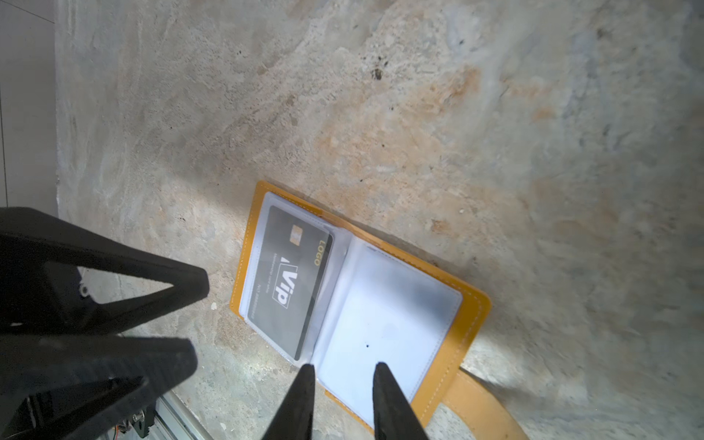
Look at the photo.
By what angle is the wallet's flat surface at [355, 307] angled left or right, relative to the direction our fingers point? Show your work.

Normal (right, down, forward): [-0.43, 0.04, -0.90]
Fingers: [-0.03, -0.40, 0.91]
Result: 29° left.

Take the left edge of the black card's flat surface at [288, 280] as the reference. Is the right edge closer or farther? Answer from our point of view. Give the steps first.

Normal (right, down, forward): [-0.45, 0.05, -0.89]
Result: Closer.

